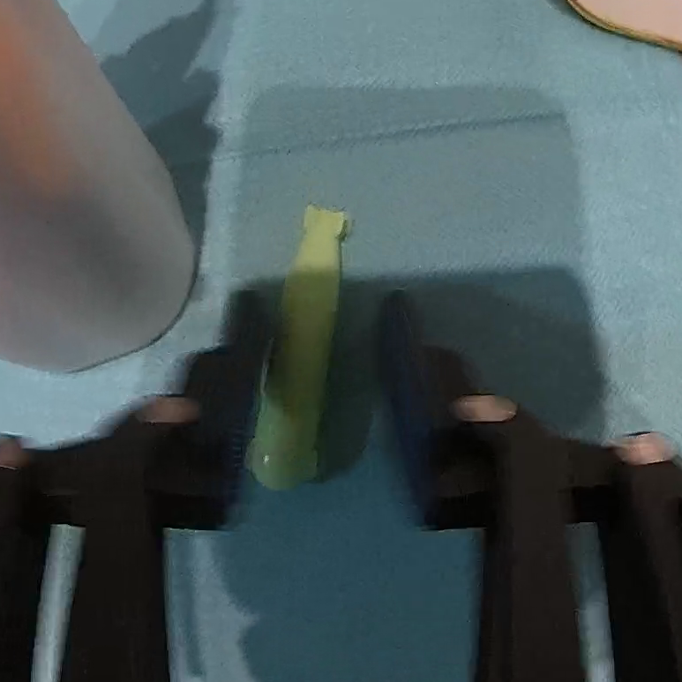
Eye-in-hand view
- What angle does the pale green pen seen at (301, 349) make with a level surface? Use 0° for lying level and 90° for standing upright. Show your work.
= Ends: upper (326, 206); lower (276, 490)
Axis, lower to upper (right, down, forward): x=0.14, y=-0.97, z=0.21
Up: x=-0.10, y=-0.18, z=-0.98
Result: 3 degrees
